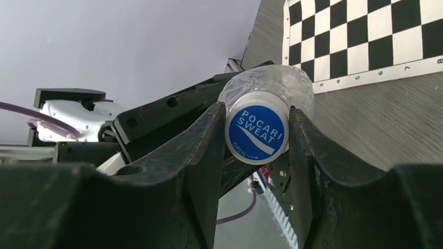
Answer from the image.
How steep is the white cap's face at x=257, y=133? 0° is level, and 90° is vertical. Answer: 62 deg
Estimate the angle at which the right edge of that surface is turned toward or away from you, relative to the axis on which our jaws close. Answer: 3 deg toward me
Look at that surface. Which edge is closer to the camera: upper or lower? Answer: The upper edge
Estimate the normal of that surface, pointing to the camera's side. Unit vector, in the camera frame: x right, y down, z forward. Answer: [-0.18, 0.31, -0.93]
